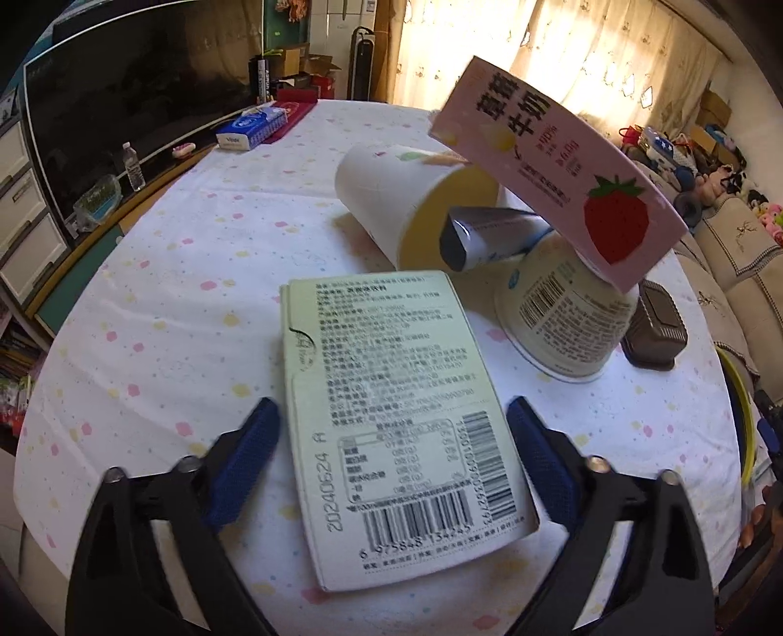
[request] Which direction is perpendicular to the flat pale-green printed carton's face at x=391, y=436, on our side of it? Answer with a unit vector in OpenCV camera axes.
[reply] x=0.12, y=-0.55, z=-0.83
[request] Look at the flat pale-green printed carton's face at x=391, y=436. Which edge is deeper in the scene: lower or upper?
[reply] Upper
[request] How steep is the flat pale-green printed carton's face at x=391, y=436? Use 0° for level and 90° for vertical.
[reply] 3°
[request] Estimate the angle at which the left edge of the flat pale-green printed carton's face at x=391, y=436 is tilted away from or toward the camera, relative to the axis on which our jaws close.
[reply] Toward by 6°
